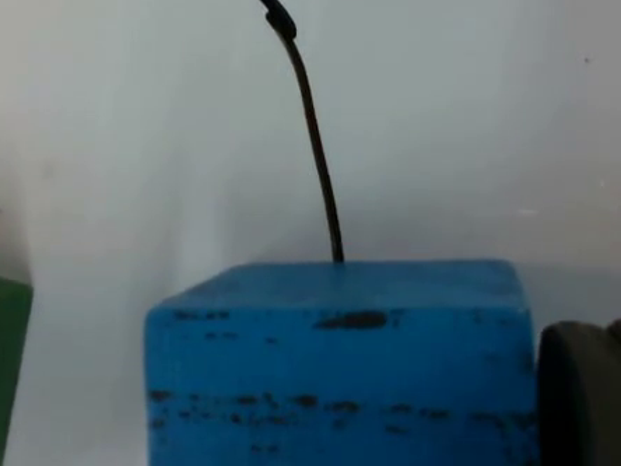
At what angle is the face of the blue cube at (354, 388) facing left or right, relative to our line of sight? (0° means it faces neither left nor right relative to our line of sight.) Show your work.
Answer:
Normal (right, down, forward): [-0.19, 0.03, -0.98]
Result: Left by 9°.
